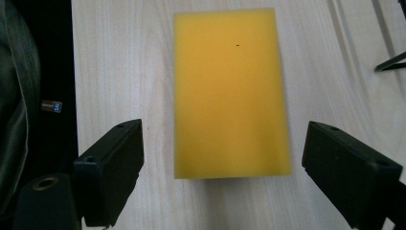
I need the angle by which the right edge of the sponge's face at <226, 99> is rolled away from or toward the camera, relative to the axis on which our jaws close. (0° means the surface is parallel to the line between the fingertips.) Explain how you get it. Normal (right, down, forward): x=-0.04, y=-0.16, z=-0.99
Line between the fingertips: x=1.00, y=0.01, z=0.01
Result: 3 deg toward
